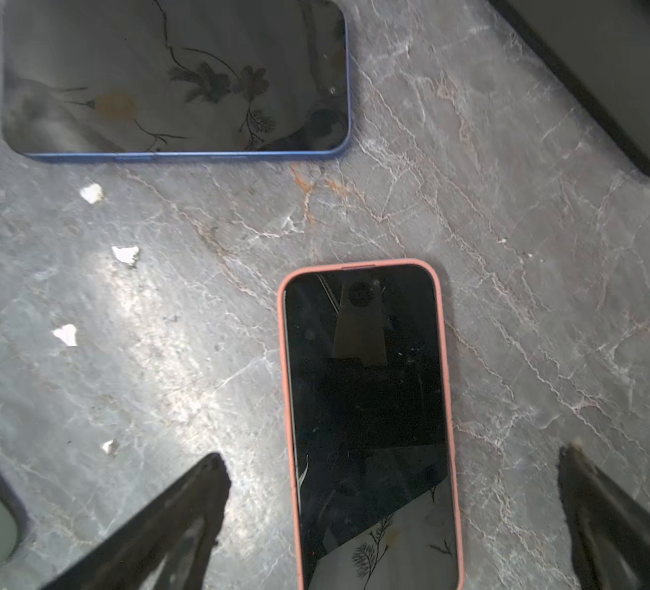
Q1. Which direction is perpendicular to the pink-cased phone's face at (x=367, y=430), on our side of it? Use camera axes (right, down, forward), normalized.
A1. (-0.08, 0.03, -1.00)

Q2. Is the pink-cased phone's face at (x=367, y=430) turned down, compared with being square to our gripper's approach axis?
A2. nope

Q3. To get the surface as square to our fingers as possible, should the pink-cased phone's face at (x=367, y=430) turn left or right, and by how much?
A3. turn it left by 7°

